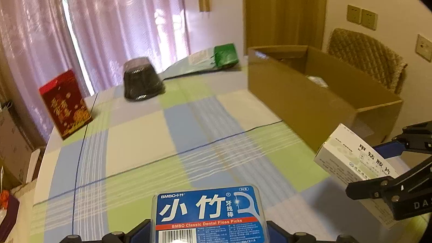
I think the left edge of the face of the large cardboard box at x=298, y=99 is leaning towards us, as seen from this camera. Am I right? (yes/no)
no
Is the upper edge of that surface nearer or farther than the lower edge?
nearer
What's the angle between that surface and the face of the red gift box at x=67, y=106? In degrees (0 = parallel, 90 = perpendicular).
63°
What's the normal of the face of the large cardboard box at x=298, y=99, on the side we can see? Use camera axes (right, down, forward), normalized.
x=-0.93, y=0.28, z=-0.25
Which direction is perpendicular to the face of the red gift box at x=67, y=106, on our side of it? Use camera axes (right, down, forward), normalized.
x=0.75, y=0.35, z=-0.56
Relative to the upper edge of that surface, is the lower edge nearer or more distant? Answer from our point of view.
more distant
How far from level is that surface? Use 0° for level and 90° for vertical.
90°
